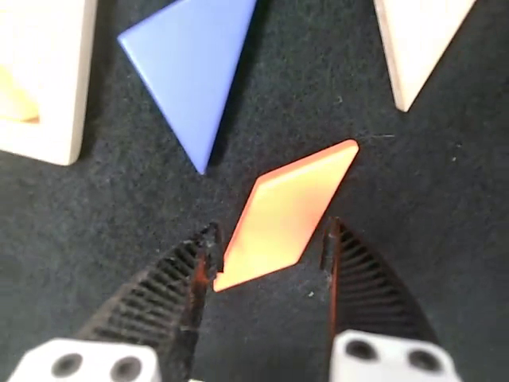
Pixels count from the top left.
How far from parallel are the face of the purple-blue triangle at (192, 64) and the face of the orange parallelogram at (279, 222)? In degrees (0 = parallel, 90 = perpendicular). 3 degrees
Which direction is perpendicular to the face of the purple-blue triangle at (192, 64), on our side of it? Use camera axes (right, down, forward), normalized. x=0.06, y=0.42, z=-0.91
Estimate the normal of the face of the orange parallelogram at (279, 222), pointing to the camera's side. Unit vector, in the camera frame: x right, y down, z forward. x=0.06, y=0.46, z=-0.88
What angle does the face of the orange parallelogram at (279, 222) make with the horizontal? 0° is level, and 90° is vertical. 5 degrees
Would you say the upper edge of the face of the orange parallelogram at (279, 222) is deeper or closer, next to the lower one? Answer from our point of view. closer
